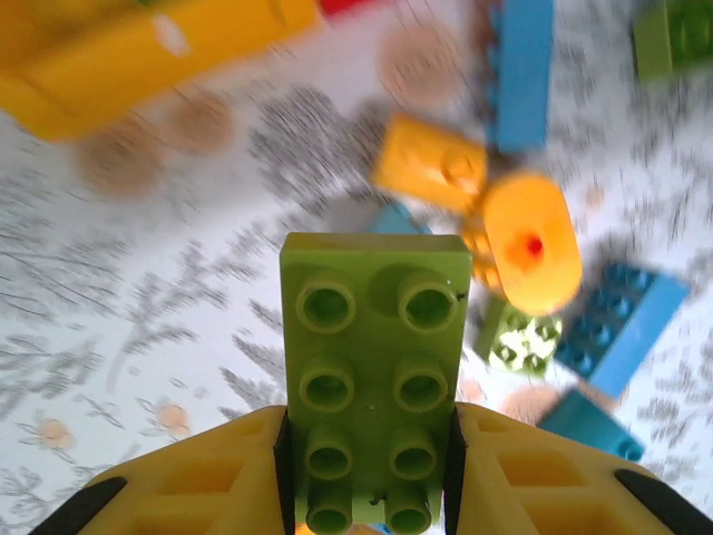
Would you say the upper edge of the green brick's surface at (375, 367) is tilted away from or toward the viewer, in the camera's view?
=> Toward.
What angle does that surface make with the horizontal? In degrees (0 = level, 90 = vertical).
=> 10°.
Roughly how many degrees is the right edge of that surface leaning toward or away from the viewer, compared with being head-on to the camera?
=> Away by 3°.
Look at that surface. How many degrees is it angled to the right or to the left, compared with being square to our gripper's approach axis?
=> Right by 1°.
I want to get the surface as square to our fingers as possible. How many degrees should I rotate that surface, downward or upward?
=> Turn it down by 9°.
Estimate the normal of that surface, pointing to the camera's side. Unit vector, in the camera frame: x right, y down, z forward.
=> x=0.00, y=0.29, z=-0.96
